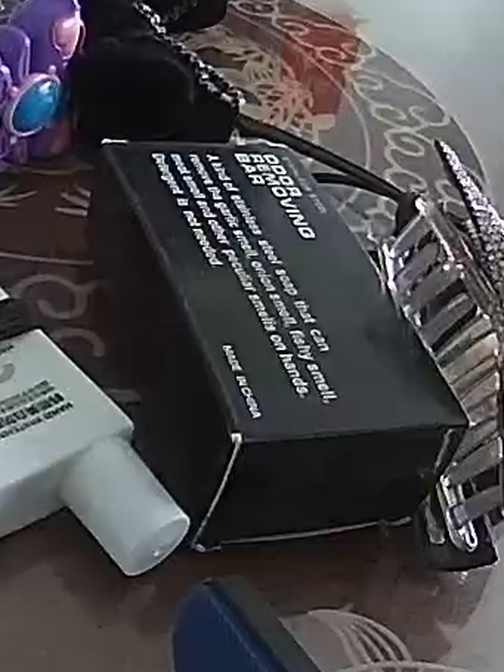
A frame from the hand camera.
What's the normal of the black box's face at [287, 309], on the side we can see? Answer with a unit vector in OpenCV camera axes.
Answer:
x=0.29, y=-0.73, z=-0.62
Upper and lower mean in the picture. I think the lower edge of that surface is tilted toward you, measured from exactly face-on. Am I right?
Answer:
Yes.
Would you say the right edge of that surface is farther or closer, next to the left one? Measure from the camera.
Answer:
Farther.
